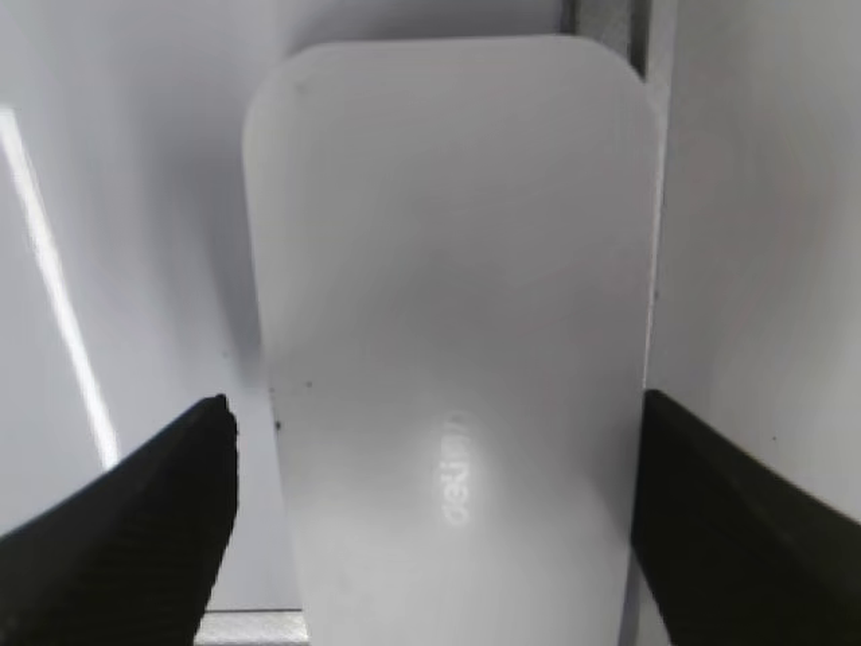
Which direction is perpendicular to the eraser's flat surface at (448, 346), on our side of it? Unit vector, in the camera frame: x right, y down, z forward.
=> (-0.03, 0.39, -0.92)
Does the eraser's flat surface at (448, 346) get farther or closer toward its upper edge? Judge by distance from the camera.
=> closer
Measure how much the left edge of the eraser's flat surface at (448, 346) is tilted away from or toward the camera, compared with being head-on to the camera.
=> 0 degrees
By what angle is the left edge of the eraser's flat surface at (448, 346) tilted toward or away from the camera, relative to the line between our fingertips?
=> 3 degrees away from the camera
